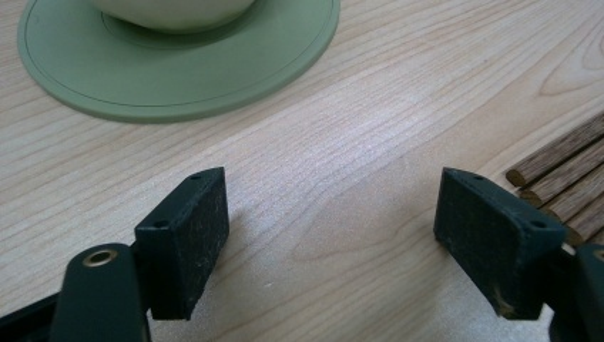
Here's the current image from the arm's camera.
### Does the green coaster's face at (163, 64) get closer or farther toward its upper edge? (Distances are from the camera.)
farther

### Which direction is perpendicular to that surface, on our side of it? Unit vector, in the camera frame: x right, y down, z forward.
x=0.00, y=-0.48, z=-0.88

